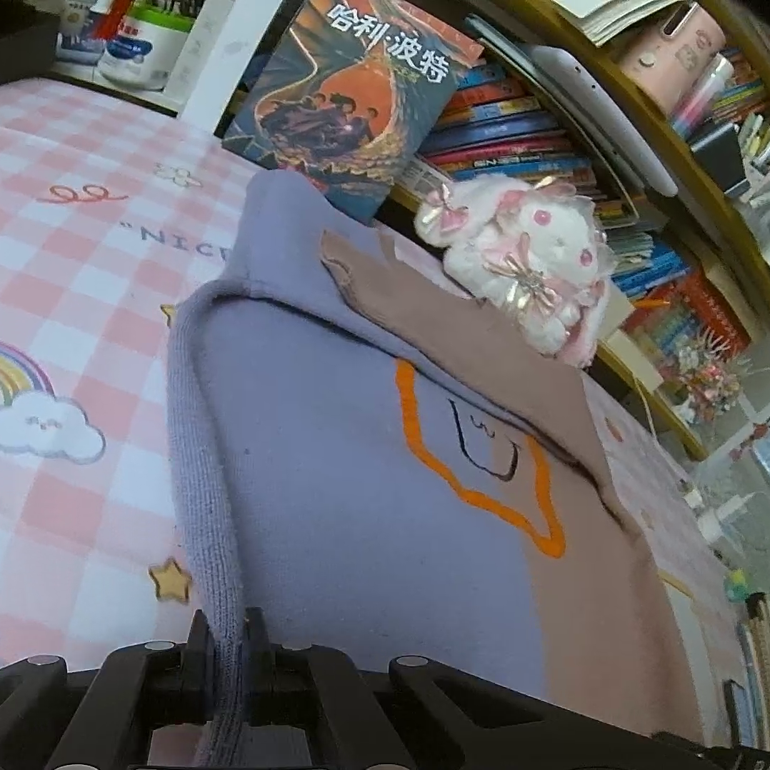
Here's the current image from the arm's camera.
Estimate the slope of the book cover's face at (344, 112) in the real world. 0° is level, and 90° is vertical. 78°
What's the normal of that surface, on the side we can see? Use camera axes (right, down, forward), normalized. [0.03, 0.38, -0.93]
